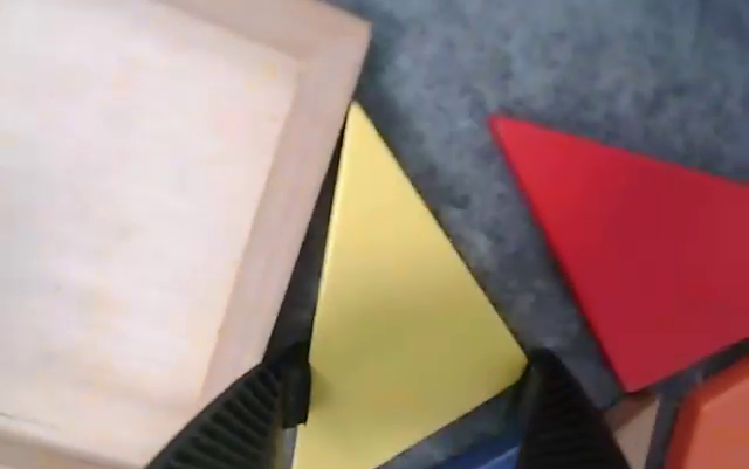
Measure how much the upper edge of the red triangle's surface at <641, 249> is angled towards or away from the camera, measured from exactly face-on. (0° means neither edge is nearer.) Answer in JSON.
{"direction": "towards", "degrees": 17}

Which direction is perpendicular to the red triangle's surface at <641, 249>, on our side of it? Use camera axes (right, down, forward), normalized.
x=-0.03, y=0.23, z=-0.97

